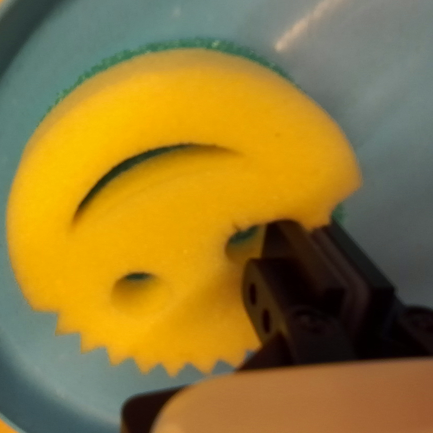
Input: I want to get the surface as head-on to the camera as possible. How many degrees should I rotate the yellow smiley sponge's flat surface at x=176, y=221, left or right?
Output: turn it left by 10 deg
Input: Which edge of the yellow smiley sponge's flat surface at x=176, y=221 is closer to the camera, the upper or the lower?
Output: upper
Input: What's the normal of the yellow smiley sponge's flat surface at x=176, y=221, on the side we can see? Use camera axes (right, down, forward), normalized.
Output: [0.21, 0.50, -0.84]
